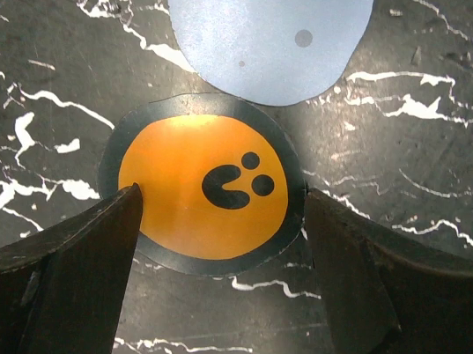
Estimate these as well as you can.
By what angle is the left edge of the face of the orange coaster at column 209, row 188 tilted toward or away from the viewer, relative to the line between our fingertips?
Away by 1°
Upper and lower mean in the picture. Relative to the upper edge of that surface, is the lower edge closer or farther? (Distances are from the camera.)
Farther
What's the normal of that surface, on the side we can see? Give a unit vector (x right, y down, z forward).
[0.00, 0.25, -0.97]
